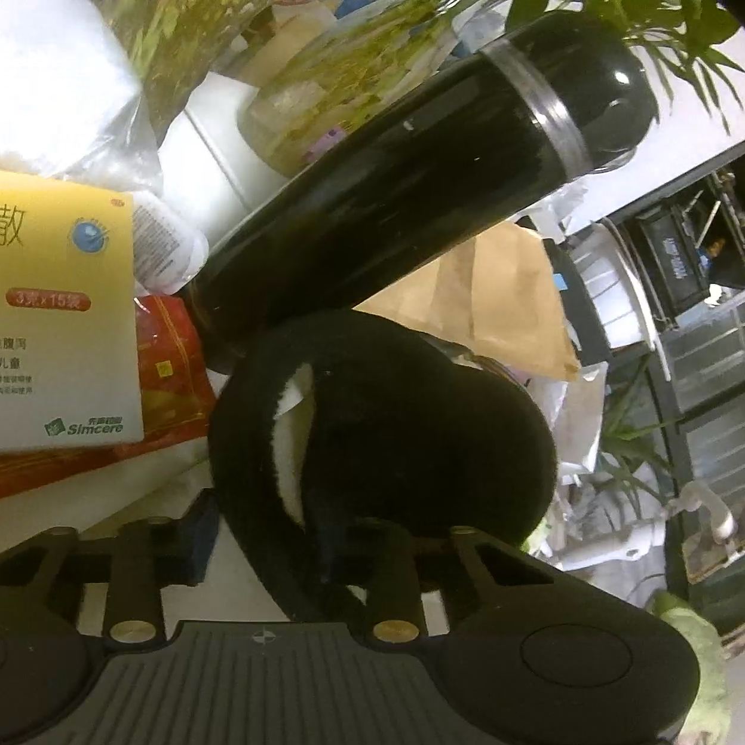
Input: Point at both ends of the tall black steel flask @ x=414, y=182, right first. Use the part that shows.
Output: x=641, y=65 and x=192, y=329
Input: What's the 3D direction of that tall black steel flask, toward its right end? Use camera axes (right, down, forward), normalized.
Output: x=0.83, y=-0.36, z=-0.42
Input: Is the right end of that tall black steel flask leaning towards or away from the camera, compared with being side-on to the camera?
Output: Towards the camera.
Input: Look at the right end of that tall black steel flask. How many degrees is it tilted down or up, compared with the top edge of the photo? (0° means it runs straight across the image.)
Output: Up by 30°.
